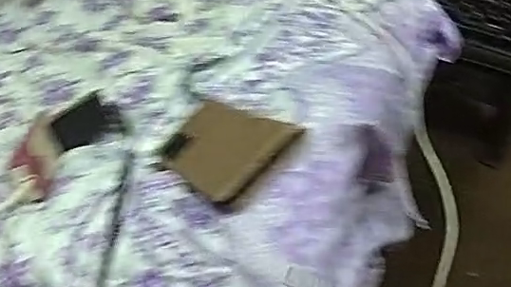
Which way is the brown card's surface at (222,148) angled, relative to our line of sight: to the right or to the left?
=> Left
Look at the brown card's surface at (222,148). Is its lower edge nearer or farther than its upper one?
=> Nearer
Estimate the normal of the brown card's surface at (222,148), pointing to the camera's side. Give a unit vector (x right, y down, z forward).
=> (-0.51, -0.71, -0.49)
